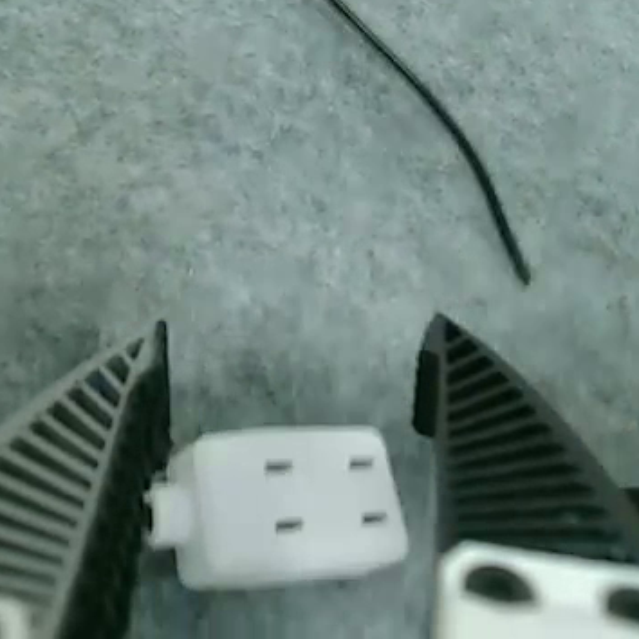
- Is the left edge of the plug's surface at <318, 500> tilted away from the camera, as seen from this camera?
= nope
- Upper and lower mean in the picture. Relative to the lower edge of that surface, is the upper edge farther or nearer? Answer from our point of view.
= farther
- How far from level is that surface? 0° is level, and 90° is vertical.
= 1 degree
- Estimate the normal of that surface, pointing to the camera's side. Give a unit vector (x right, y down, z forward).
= x=0.53, y=-0.41, z=-0.74
